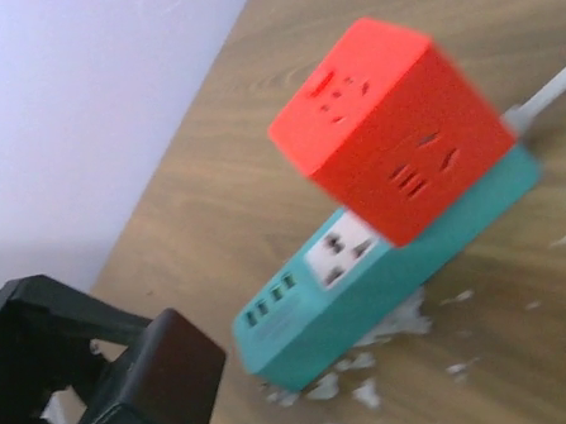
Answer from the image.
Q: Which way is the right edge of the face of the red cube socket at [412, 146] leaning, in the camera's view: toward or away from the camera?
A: away
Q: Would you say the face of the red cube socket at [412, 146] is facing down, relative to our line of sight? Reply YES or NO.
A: YES
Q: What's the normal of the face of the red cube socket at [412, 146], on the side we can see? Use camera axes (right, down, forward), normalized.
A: (0.28, 0.44, -0.85)
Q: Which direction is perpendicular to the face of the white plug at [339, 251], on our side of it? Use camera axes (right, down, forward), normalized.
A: (-0.70, -0.49, -0.52)
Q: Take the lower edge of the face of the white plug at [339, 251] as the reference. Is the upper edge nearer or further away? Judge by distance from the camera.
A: further away
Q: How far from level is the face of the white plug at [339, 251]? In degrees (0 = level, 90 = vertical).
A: 1 degree
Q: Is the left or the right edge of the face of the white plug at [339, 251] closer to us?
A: right
